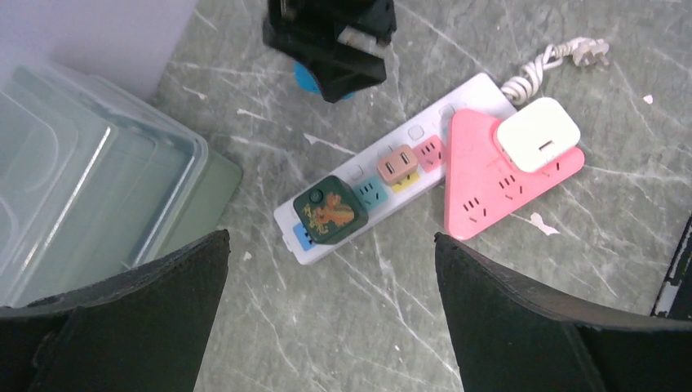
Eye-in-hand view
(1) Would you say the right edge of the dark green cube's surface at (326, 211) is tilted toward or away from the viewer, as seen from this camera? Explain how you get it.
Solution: Normal (right, down, forward): x=-0.24, y=-0.17, z=-0.96
Result: Toward.
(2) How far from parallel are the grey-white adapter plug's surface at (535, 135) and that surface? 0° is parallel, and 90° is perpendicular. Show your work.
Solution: Normal (right, down, forward): x=-0.18, y=-0.04, z=-0.98
Other normal: x=-0.24, y=-0.17, z=-0.96
Result: 8 degrees.
